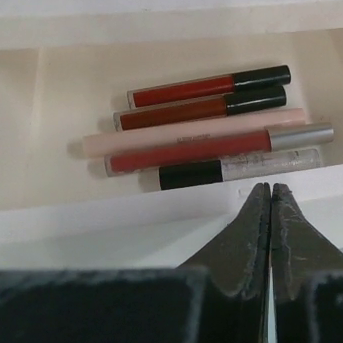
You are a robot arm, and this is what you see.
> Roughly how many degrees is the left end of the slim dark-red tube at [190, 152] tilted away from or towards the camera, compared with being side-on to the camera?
0°
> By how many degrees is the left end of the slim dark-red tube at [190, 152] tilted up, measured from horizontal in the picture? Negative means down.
-9
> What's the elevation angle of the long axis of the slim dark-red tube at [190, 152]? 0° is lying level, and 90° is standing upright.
1°
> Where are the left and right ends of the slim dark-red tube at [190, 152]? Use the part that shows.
[105, 165] and [269, 139]
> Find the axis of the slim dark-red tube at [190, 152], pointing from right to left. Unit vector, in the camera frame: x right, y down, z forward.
(-0.99, 0.16, 0.05)
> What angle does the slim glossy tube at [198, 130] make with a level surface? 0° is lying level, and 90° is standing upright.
0°
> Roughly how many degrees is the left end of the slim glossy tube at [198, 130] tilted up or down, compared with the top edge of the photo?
Down by 9°
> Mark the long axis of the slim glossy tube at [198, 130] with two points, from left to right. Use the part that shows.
[83, 147] and [305, 114]
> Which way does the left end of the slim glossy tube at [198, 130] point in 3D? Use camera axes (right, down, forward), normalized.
(-0.99, 0.16, 0.04)
